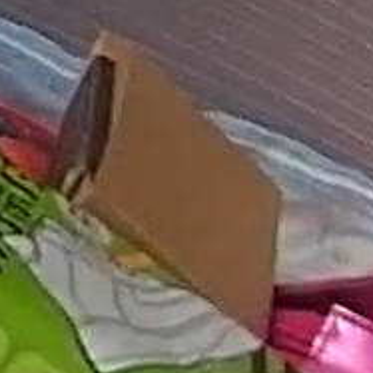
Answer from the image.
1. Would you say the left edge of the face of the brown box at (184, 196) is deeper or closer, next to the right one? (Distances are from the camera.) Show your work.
Normal (right, down, forward): (0.72, -0.50, -0.48)
Result: Closer
